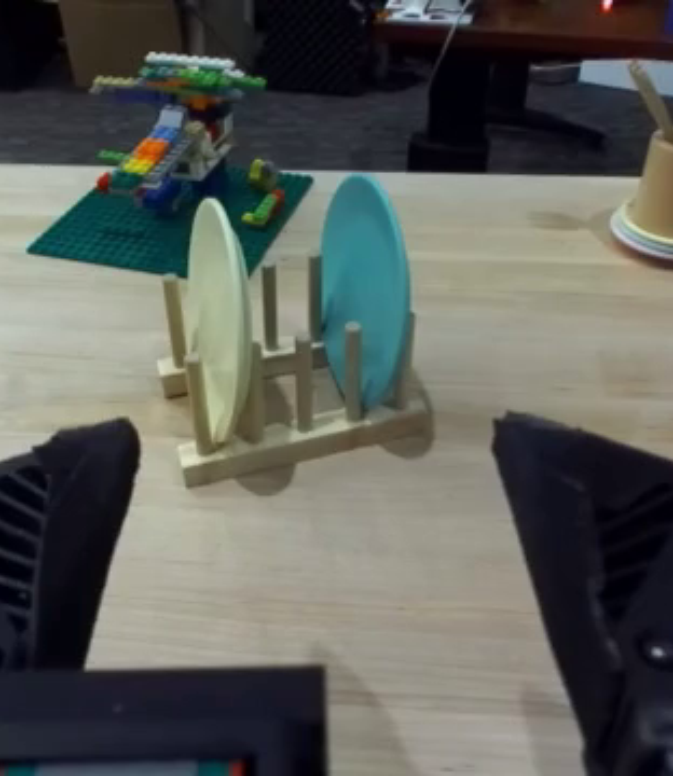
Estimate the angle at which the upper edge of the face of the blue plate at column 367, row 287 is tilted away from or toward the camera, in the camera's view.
1 deg toward the camera

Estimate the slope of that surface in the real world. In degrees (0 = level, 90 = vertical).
80 deg

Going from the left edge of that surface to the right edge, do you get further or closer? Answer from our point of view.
Closer

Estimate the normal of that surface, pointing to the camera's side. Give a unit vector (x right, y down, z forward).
x=-0.95, y=0.04, z=-0.32

